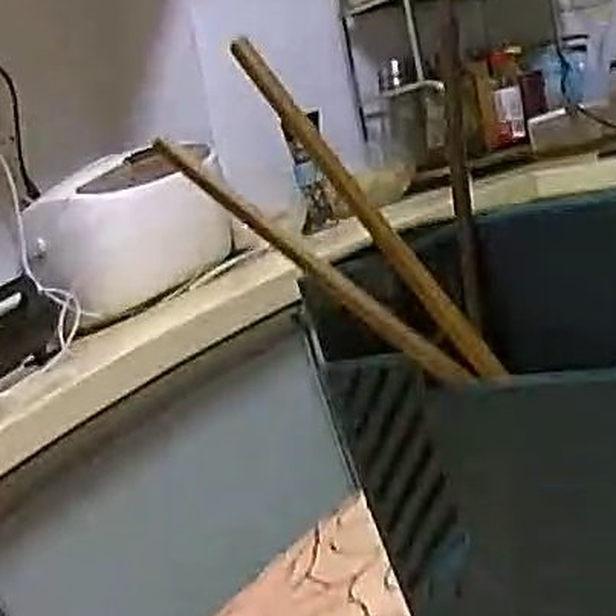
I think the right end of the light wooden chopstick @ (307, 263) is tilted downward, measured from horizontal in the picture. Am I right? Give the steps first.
Ends: right (466, 387); left (153, 141)
Result: yes

